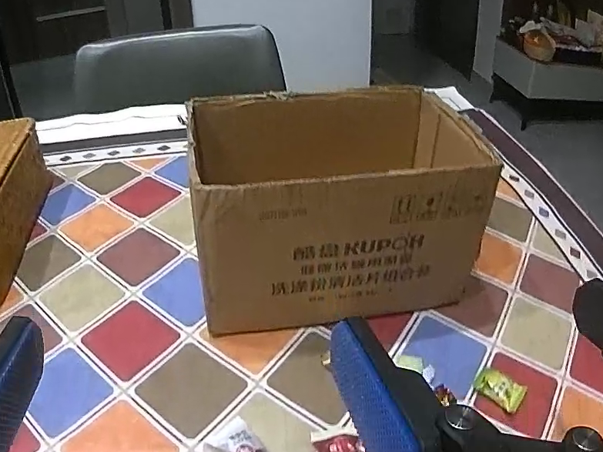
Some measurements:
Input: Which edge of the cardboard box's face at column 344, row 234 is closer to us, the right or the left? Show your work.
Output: Normal (right, down, forward): (0.19, 0.63, -0.75)
Result: The left edge.
